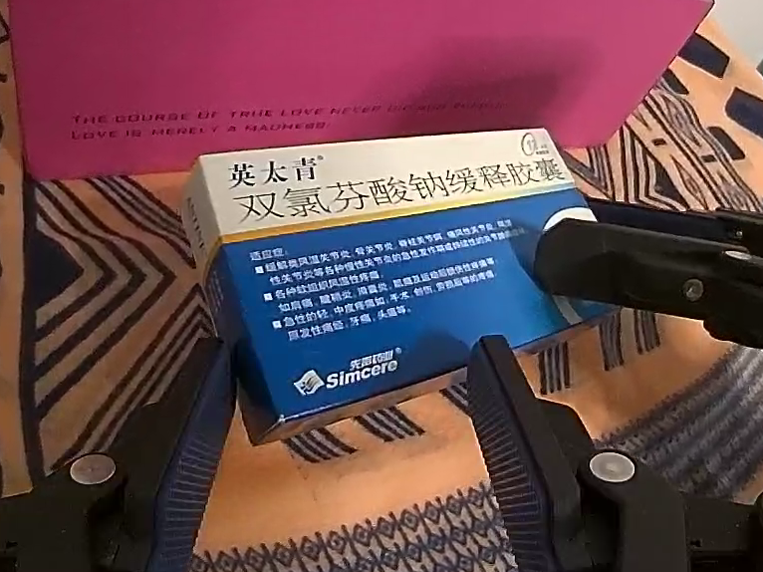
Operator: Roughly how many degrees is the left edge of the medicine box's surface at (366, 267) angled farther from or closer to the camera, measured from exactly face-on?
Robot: 24 degrees closer to the camera
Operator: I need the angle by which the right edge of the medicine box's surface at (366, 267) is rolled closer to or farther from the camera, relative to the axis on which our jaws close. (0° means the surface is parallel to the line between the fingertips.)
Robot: 20 degrees farther from the camera
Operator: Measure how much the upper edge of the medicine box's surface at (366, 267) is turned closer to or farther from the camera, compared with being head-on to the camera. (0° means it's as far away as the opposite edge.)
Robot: 26 degrees farther from the camera
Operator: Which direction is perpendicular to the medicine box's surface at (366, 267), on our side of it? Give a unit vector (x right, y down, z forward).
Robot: x=0.39, y=-0.39, z=-0.83
